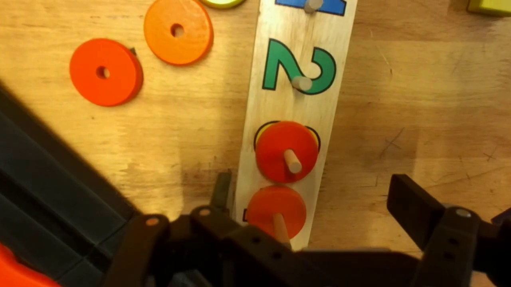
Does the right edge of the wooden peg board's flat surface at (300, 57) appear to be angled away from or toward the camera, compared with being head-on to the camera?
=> Away
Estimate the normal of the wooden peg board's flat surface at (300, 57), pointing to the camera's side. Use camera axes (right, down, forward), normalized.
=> (0.08, 0.26, -0.96)
